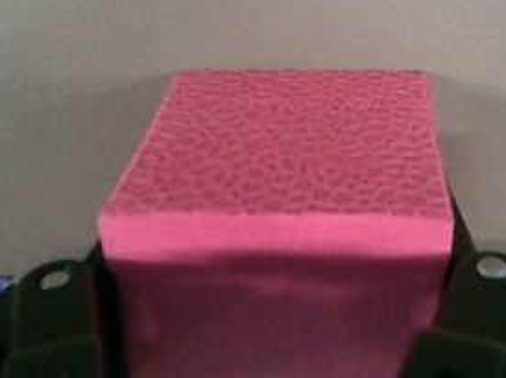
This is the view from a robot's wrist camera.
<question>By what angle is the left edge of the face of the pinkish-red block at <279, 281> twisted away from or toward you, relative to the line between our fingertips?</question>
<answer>1° away</answer>
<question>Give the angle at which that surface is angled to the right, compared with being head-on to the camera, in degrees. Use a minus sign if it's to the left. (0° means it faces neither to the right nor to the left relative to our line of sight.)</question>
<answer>-6</answer>
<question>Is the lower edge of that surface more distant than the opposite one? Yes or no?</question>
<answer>yes</answer>
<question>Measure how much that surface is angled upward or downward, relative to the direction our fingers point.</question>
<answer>10° down</answer>
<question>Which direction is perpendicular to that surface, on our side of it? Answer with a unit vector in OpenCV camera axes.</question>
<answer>(-0.12, 0.58, -0.80)</answer>
